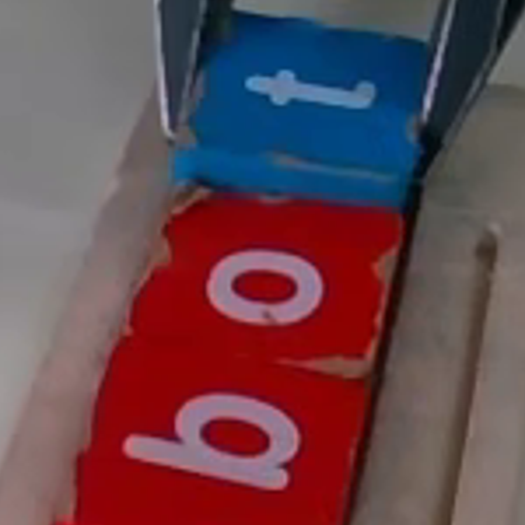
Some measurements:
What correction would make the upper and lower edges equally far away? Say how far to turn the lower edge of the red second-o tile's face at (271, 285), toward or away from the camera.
Turn it 49° away from the camera

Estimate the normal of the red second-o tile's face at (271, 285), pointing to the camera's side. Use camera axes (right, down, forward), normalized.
(0.11, -0.76, -0.64)

